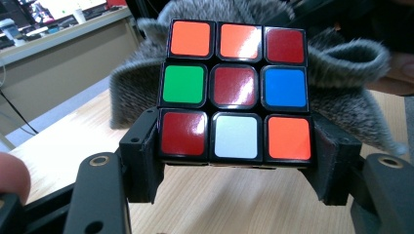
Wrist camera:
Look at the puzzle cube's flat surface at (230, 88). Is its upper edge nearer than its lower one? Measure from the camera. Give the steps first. Normal (right, down, forward): (-0.04, -0.23, -0.97)
Result: no
